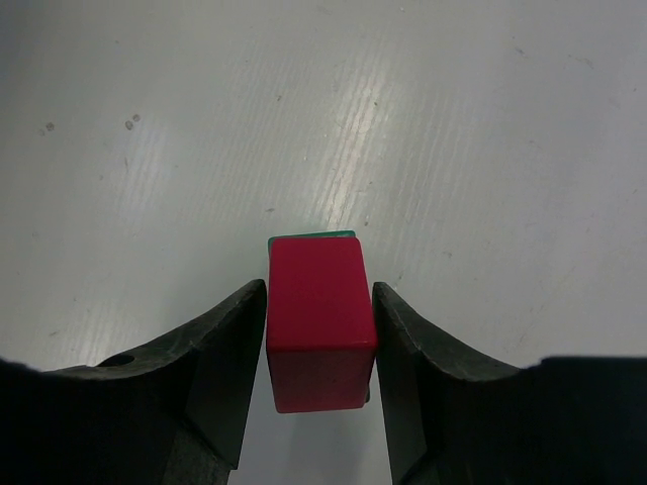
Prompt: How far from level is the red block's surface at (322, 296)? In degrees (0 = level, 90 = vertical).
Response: 40 degrees

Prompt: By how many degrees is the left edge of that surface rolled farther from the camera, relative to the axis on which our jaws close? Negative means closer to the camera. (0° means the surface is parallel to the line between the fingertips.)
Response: -4

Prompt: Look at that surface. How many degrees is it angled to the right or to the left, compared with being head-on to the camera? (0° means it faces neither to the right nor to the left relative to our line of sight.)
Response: 3 degrees to the right

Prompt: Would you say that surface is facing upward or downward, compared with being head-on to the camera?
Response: Upward

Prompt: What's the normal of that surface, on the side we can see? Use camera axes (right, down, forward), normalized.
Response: [0.05, -0.64, -0.77]

